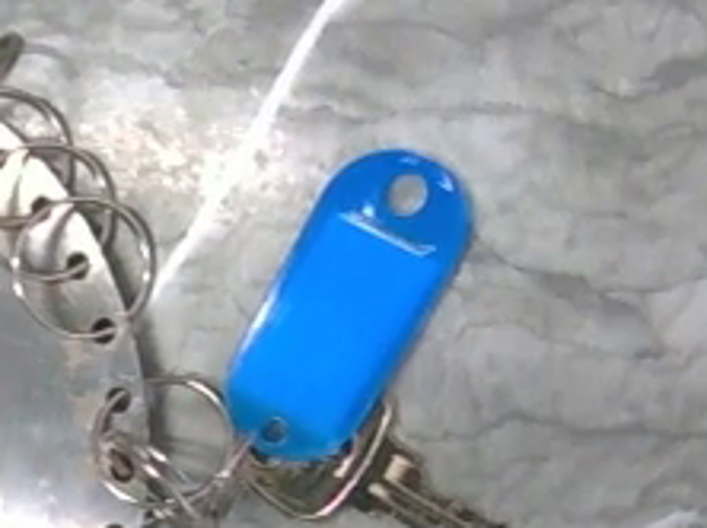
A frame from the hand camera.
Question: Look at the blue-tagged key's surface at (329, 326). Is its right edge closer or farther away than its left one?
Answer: closer

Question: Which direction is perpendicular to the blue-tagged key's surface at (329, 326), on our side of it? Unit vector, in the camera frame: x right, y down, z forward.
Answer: [-0.17, -0.08, -0.98]

